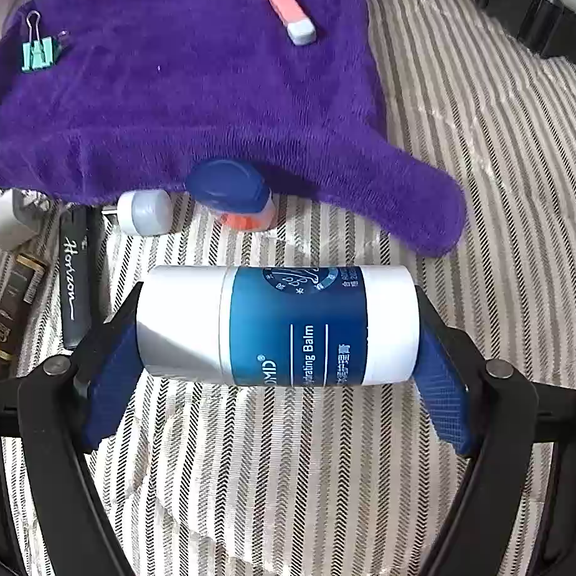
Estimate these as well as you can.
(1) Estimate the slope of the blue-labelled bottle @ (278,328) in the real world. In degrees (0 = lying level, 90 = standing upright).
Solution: 5°
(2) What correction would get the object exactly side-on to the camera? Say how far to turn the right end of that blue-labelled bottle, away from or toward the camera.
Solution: turn it away from the camera by 5°
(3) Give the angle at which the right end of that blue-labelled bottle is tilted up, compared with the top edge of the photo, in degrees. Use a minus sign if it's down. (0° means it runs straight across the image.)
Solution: -1
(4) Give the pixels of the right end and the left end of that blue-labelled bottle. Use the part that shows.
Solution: (419,324) and (137,319)
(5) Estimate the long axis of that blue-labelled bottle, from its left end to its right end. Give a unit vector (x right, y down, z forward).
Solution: [1.00, 0.01, -0.05]
